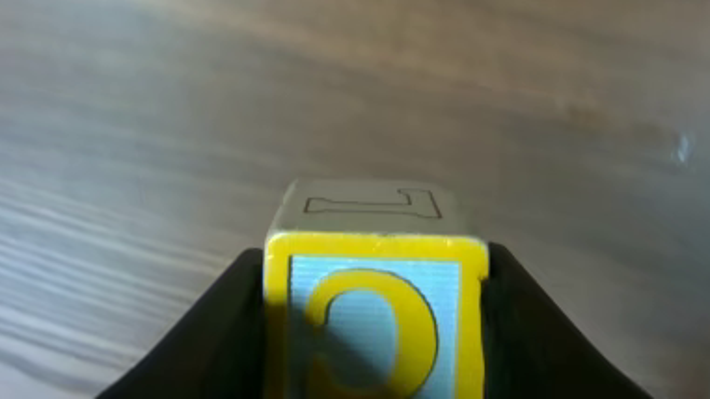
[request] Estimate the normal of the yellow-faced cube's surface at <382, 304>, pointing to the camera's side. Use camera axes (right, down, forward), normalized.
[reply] x=-0.04, y=0.32, z=-0.95
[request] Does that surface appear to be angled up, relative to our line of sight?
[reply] Nope.
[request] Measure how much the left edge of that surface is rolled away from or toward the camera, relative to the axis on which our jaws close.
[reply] 1 degree away from the camera.
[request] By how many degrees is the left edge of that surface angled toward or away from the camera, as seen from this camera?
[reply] 0 degrees.
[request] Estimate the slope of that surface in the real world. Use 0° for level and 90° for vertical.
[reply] 3 degrees.
